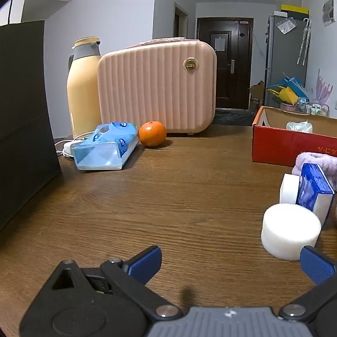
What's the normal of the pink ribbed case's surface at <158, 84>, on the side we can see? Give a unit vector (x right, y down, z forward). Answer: [-0.27, 0.44, -0.86]
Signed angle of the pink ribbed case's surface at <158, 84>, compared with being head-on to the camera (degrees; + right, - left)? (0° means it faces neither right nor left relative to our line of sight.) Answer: -19
